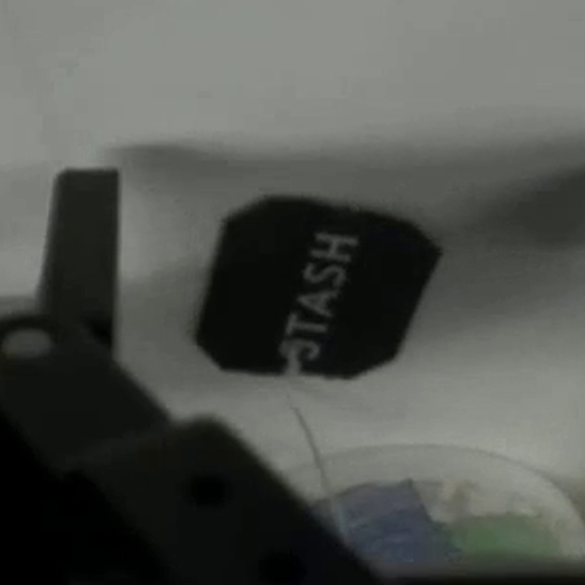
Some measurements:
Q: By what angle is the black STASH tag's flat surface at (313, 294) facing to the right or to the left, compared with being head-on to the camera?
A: 8° to the right.
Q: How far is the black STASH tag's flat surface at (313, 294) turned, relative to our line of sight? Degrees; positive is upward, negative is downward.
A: -48
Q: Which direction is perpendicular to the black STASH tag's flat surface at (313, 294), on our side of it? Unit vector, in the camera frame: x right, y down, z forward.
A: (0.08, 0.74, -0.66)
